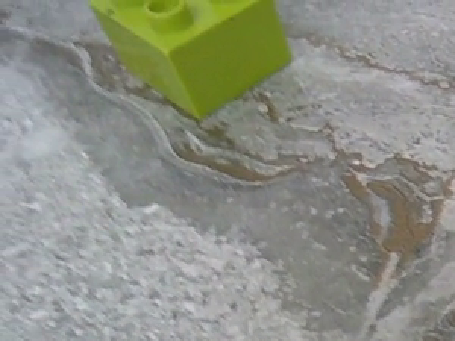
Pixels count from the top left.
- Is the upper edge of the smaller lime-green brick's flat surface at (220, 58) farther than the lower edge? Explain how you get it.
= Normal (right, down, forward): (0.55, 0.41, -0.73)
Result: No
